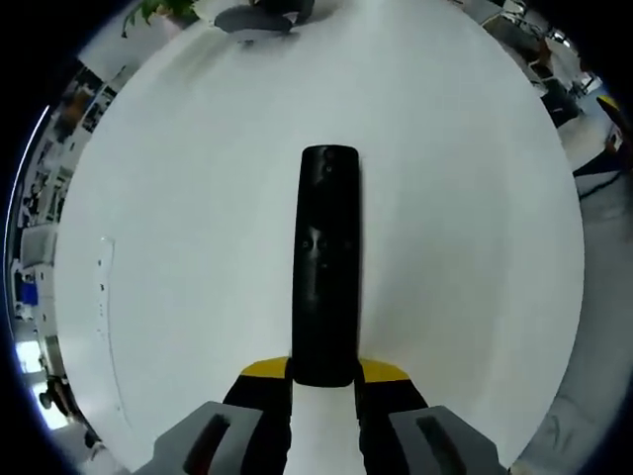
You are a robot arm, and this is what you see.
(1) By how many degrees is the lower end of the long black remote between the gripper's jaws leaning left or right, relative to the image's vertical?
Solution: 2 degrees left
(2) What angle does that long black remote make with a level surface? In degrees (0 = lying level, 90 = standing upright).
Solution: 1 degree
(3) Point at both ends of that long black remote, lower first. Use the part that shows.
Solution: (324, 386) and (331, 146)
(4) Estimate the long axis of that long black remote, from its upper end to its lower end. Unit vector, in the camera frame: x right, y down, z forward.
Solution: x=-0.04, y=0.99, z=-0.16
